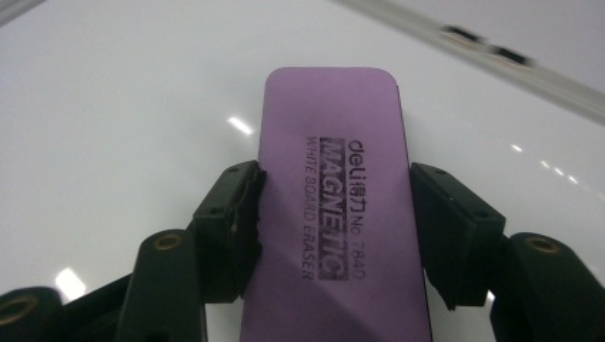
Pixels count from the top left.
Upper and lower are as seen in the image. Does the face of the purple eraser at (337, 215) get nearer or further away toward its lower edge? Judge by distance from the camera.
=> nearer
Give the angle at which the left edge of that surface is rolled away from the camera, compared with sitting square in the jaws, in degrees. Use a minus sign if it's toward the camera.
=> 1
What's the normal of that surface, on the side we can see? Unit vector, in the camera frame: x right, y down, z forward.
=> x=-0.01, y=-0.40, z=-0.91
